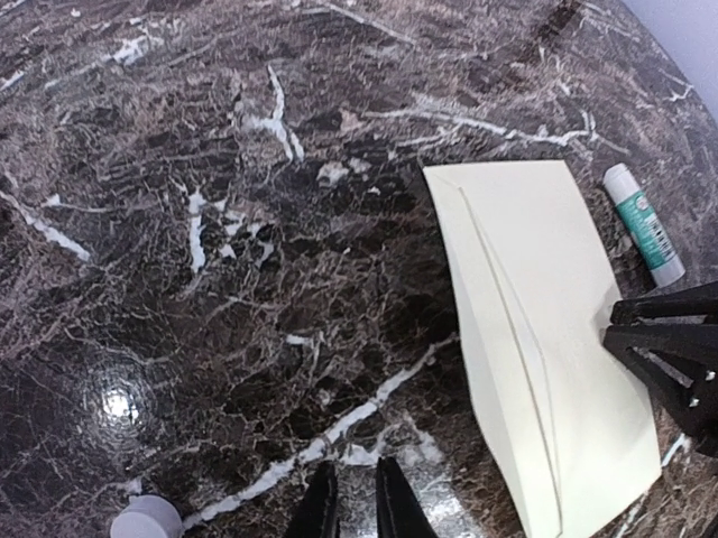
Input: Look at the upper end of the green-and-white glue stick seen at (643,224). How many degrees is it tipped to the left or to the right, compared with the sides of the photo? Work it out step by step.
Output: Ends: upper (610,168); lower (672,282)
Result: Left by 28 deg.
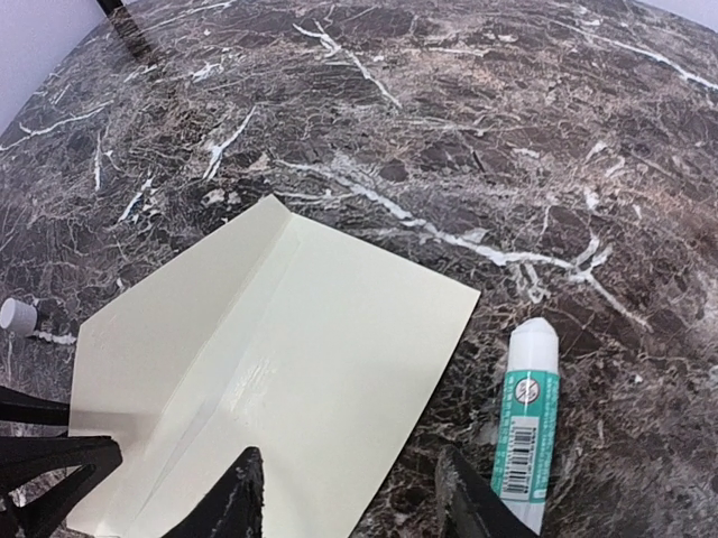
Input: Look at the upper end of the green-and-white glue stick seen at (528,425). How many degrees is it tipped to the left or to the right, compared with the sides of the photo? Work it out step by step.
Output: Ends: upper (532,318); lower (514,533)
Result: Right by 5 deg.
